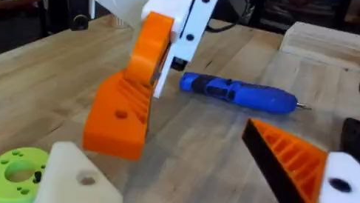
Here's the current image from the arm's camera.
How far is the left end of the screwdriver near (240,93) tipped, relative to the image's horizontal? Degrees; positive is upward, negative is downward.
13
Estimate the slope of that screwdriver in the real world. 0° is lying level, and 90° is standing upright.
1°
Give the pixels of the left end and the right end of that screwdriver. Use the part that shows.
(180,79) and (310,109)
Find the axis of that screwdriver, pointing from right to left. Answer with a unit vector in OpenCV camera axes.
x=-0.95, y=-0.26, z=0.17
